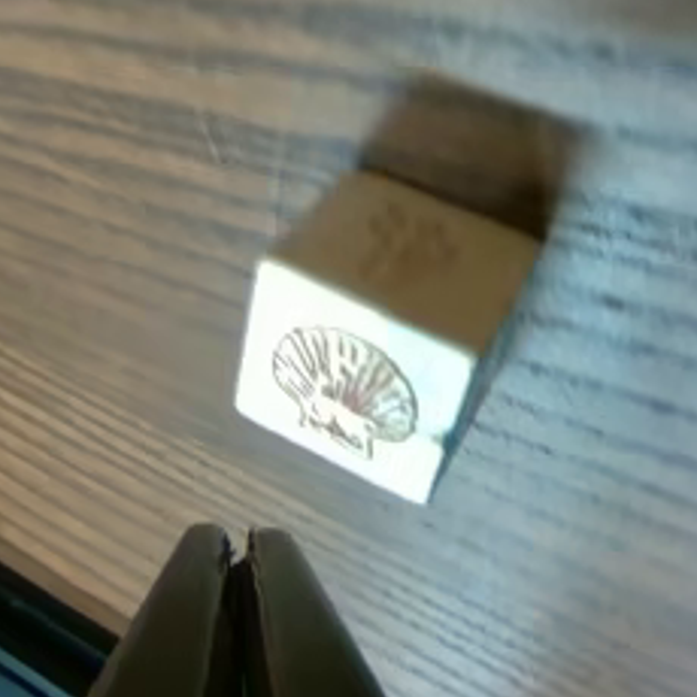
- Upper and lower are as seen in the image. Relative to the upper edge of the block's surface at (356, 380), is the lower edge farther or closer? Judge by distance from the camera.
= farther
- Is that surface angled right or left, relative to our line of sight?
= left
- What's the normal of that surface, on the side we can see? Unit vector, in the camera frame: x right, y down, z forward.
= (-0.39, 0.53, -0.75)
